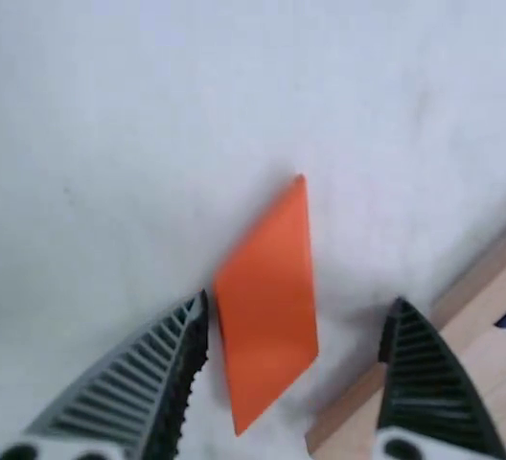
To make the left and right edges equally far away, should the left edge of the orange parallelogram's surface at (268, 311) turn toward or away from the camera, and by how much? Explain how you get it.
Normal (right, down, forward): x=0.09, y=0.28, z=-0.96
Result: Turn it away from the camera by 7 deg

